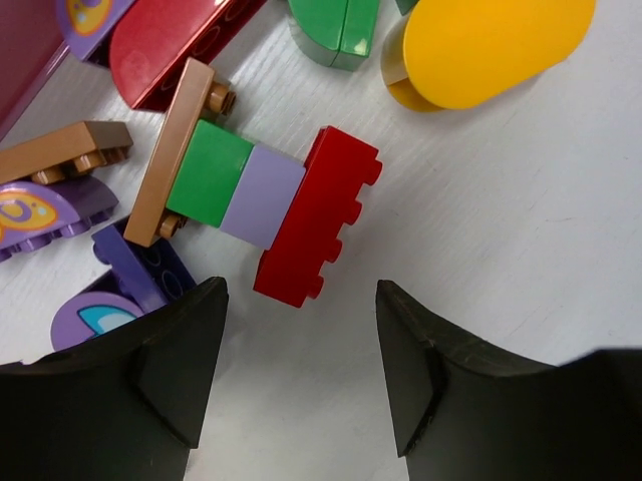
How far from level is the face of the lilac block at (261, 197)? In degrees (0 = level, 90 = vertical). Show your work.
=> Normal (right, down, forward): (0.08, 0.22, -0.97)
Up: (0.07, 0.27, -0.96)
Result: 3 degrees
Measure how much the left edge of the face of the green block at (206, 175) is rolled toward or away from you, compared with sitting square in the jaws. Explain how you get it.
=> Normal (right, down, forward): (0.12, 0.25, -0.96)
Line between the fingertips: (1.00, 0.00, 0.01)
Result: 6 degrees toward me
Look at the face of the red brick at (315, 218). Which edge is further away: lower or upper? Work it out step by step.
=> Normal (right, down, forward): (0.10, 0.28, -0.95)
Result: the lower edge
